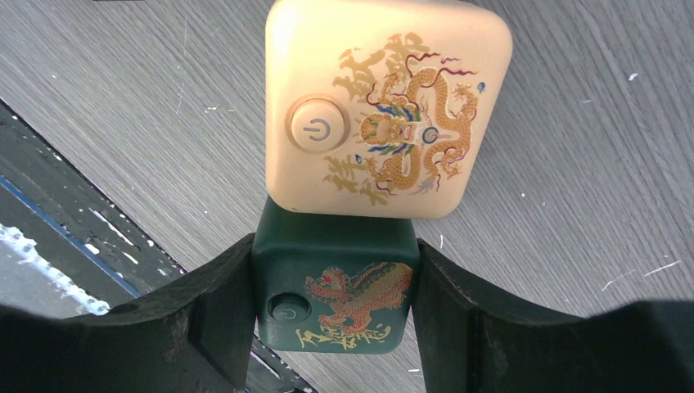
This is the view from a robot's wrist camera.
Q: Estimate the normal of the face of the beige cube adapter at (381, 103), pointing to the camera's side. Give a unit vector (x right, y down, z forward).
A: (0.01, 0.51, -0.86)
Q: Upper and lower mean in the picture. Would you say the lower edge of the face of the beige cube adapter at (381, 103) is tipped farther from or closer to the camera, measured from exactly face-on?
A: Farther
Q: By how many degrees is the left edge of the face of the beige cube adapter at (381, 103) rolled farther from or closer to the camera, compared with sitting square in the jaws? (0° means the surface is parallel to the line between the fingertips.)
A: 0°
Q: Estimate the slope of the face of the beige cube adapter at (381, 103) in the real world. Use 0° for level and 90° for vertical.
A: 12°
